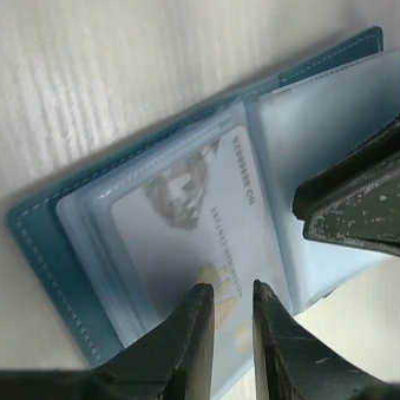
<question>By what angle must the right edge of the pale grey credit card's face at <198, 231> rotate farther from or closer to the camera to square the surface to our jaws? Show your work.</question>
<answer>Normal (right, down, forward): (0.60, 0.17, -0.78)
Line between the fingertips: (1.00, -0.01, -0.08)
Result: turn it 42 deg closer to the camera</answer>
